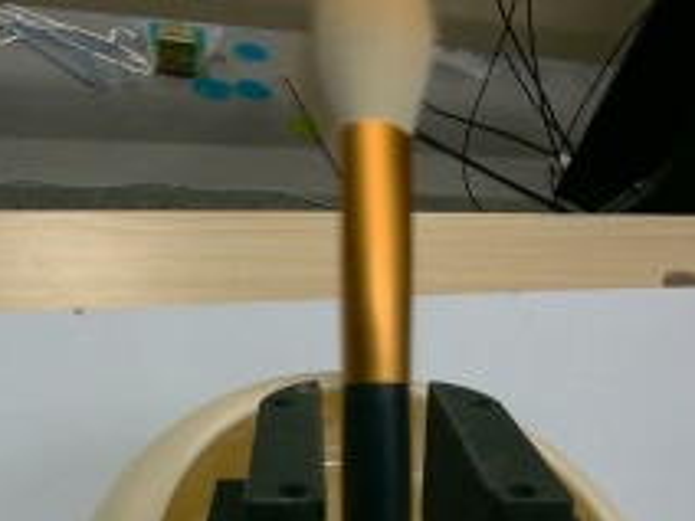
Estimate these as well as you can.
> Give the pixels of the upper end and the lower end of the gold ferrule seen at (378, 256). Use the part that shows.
(378, 122) and (379, 381)
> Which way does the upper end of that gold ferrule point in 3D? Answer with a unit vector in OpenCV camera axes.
x=-0.01, y=-0.99, z=0.15
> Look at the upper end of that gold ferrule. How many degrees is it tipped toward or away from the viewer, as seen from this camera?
away from the viewer by 9°
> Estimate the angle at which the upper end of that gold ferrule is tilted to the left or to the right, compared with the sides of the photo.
0°
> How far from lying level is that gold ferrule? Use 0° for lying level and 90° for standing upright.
44°
